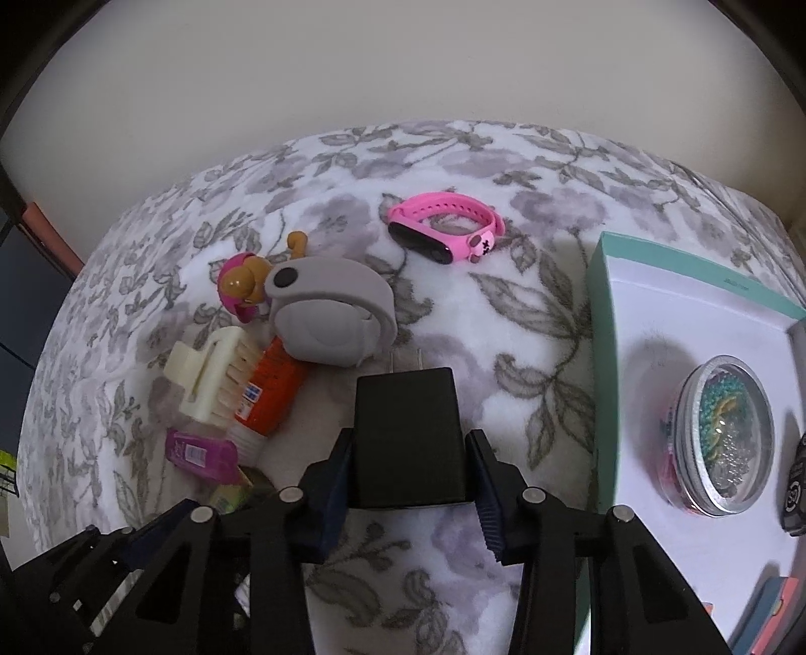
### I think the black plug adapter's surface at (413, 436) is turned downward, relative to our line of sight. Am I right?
no

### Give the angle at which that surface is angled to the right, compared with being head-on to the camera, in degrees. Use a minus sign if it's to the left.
-7

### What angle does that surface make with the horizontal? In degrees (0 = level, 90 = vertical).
7°

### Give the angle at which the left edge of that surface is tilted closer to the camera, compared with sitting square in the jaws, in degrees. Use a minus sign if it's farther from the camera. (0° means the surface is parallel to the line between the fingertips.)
-8

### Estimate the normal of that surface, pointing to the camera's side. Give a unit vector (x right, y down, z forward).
x=-0.15, y=-0.61, z=-0.78

